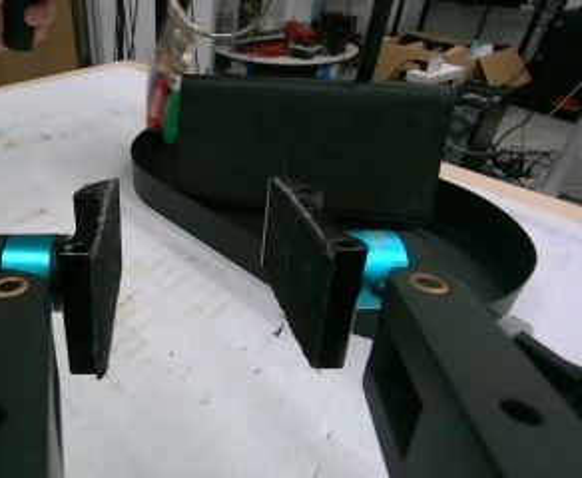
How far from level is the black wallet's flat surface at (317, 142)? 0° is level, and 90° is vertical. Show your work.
Normal (right, down, forward): [0.03, 0.18, -0.98]
Up: [0.16, -0.81, -0.57]
Result: 66°
